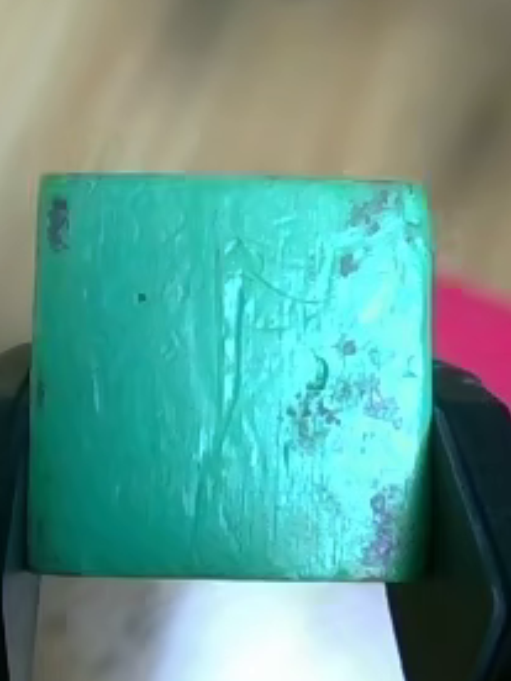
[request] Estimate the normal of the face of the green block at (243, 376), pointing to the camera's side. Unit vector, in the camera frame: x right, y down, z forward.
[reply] (0.13, -0.10, -0.99)
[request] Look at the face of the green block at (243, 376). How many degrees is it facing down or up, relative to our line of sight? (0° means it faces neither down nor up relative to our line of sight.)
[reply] 4° up.
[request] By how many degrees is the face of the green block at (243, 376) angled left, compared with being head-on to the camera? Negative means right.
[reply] -7
